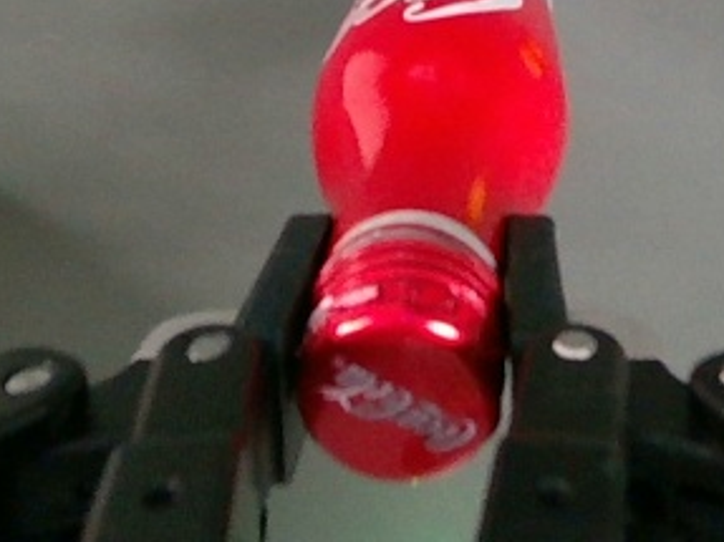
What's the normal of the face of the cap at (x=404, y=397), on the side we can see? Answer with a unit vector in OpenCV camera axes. x=-0.16, y=0.67, z=-0.72
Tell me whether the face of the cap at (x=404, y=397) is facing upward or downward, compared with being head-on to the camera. down
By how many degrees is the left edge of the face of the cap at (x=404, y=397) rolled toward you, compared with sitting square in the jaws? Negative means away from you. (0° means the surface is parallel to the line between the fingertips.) -4
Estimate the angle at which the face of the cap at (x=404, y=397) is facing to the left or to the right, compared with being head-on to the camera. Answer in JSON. {"direction": "left", "degrees": 10}
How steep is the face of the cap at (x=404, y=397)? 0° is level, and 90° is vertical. 11°
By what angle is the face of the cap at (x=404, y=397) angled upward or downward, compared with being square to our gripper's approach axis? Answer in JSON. {"direction": "down", "degrees": 16}
